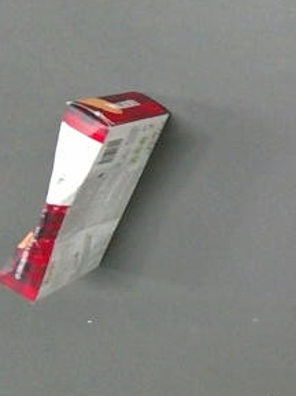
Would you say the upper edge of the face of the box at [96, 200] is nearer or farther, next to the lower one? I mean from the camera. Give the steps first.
Normal (right, down, forward): (0.75, 0.56, -0.35)
Result: nearer
